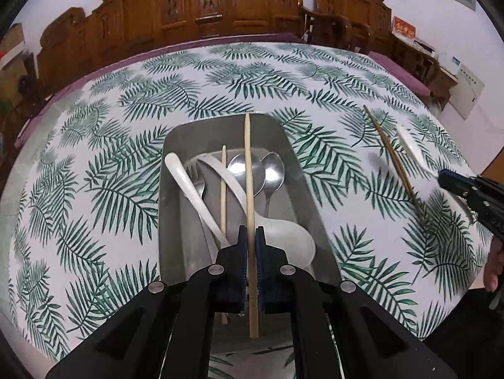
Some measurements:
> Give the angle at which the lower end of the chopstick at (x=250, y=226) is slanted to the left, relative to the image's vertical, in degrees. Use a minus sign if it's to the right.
-2
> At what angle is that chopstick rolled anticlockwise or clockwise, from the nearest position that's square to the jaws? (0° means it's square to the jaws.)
3° anticlockwise.
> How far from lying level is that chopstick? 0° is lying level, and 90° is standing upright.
4°.
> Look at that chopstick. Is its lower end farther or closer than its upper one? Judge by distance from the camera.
Closer.
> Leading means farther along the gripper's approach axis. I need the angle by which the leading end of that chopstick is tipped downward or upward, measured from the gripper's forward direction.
46° up.
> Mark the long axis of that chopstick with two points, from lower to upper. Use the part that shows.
(x=255, y=338) and (x=246, y=113)
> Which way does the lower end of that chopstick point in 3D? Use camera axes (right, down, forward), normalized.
[0.04, 0.89, -0.45]
